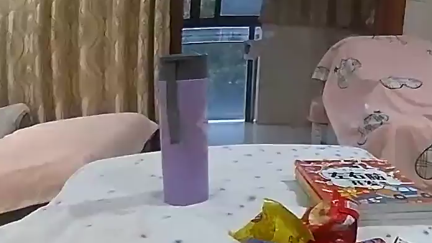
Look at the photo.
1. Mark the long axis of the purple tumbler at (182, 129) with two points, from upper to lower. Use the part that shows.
(182, 54) and (187, 205)
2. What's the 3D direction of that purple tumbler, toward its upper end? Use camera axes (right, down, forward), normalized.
x=-0.03, y=-0.98, z=-0.19
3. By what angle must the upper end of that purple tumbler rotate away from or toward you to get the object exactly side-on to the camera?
turn it 12° away from me
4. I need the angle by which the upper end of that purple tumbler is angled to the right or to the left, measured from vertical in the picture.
2° to the left
